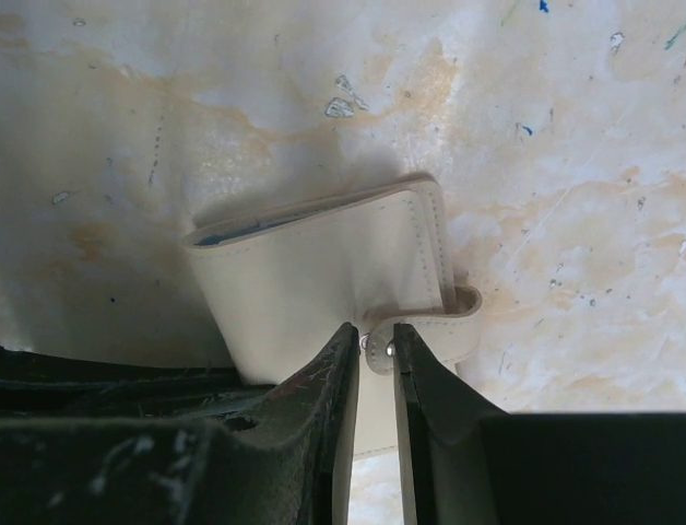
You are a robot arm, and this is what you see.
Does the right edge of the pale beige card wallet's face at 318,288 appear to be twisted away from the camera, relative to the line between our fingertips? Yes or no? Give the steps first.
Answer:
Normal (right, down, forward): x=0.09, y=0.47, z=-0.88
Line between the fingertips: x=1.00, y=0.01, z=-0.09
Result: yes
